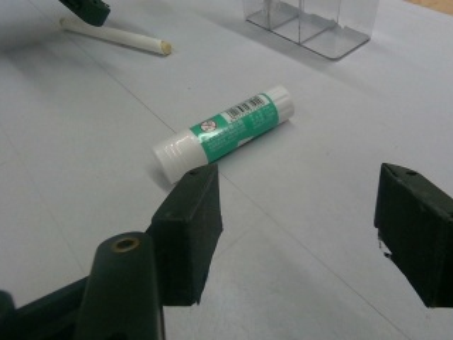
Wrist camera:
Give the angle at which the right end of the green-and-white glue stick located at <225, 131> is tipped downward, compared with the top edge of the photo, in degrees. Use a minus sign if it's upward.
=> -27
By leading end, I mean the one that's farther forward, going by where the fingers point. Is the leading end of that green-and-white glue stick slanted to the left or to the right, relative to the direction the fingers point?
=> Right.
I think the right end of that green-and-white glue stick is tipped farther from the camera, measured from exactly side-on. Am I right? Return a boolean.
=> True
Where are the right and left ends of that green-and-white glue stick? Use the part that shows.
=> <291, 98> and <158, 165>
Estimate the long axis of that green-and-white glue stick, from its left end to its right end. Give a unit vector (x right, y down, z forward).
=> [0.85, -0.48, 0.22]
